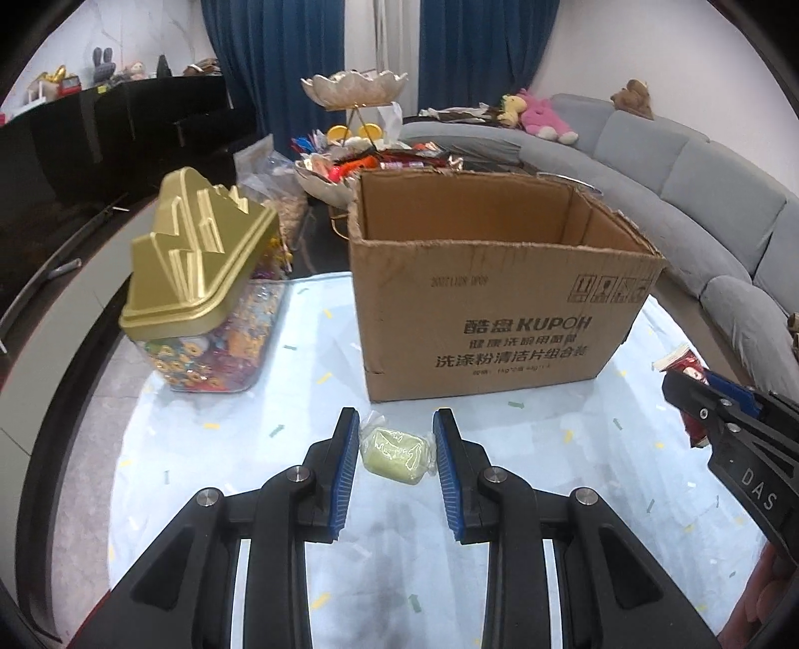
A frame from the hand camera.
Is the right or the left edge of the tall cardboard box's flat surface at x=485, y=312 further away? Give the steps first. Normal (right, down, forward): (0.08, 0.70, -0.71)
Result: Right.
